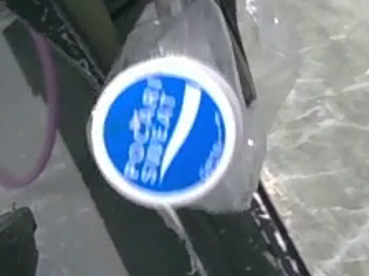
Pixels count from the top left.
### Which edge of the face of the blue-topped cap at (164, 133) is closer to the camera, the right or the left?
right

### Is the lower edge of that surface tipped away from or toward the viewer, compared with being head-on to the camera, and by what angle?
5° away

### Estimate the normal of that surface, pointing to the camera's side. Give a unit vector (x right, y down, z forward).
[-0.14, 0.10, -0.98]

